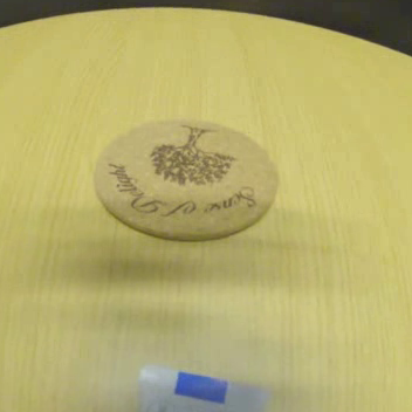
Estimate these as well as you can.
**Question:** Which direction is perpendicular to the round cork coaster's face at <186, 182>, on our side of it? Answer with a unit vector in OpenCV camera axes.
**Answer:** x=0.10, y=-0.62, z=-0.78

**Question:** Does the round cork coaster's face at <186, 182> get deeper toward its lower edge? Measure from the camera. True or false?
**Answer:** false

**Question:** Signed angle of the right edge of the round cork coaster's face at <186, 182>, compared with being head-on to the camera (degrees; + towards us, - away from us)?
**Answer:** -4

